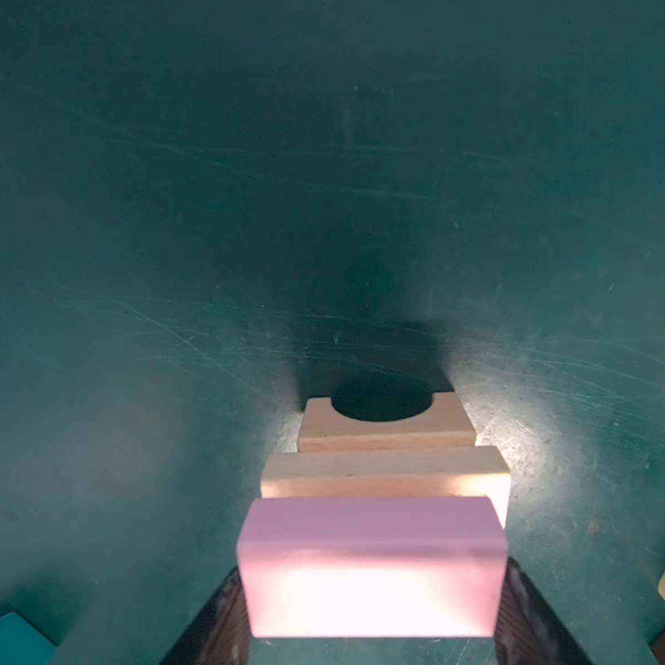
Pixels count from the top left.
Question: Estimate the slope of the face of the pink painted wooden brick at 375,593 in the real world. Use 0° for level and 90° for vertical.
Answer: 2°.

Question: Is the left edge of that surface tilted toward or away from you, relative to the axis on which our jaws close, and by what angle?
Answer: Away from me by 1°.

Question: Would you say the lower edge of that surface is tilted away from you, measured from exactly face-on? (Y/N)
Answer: Y

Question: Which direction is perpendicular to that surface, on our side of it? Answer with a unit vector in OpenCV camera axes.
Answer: (-0.10, 0.29, -0.95)

